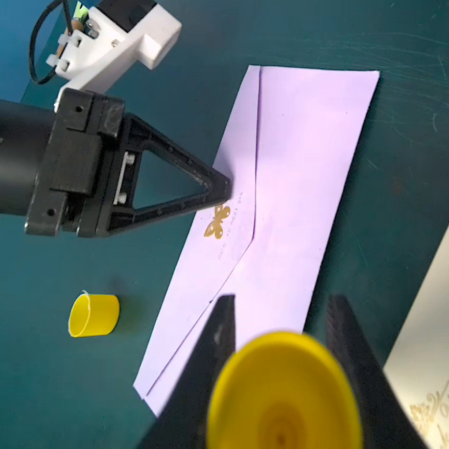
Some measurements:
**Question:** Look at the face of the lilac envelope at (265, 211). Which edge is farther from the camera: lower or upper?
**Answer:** the upper edge

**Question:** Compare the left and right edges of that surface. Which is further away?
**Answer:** the left edge

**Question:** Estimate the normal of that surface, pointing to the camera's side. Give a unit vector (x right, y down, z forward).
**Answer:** [-0.66, -0.18, -0.73]

